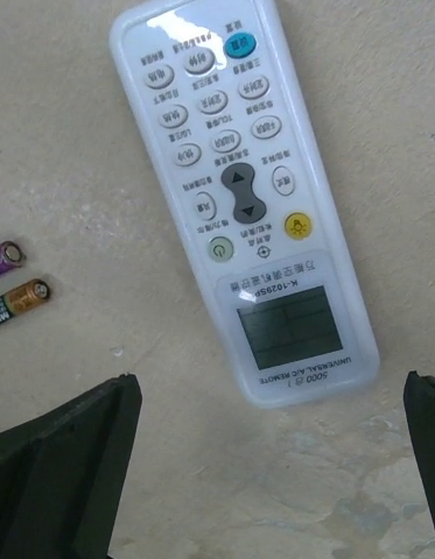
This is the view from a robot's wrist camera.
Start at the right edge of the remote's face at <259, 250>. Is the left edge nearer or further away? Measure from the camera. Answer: further away
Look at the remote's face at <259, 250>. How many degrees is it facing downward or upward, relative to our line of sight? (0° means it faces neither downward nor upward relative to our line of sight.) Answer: down by 13°
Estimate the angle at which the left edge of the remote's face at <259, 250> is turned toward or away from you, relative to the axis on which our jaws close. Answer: away by 6°
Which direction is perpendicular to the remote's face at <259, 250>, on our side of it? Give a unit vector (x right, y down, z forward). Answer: x=-0.22, y=0.28, z=-0.93
